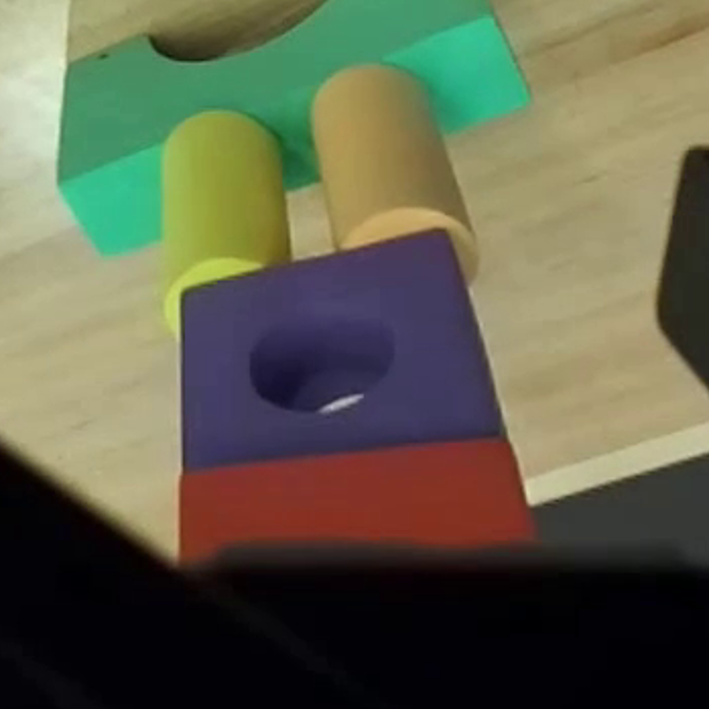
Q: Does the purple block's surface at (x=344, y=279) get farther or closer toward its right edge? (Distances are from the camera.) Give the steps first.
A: Normal (right, down, forward): (-0.24, -0.68, -0.69)
Result: closer
